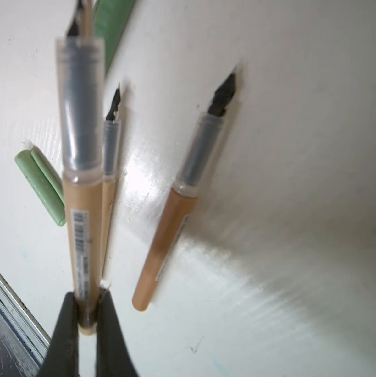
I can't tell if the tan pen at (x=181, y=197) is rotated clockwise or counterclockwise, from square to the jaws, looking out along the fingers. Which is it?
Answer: Clockwise
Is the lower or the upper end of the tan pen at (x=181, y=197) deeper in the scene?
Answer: Lower
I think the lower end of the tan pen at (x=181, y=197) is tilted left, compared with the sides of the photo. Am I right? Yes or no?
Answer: Yes
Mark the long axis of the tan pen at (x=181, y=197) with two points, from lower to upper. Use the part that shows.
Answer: (x=136, y=309) and (x=231, y=71)
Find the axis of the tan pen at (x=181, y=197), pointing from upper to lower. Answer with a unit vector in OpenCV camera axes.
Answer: (-0.34, 0.87, 0.36)
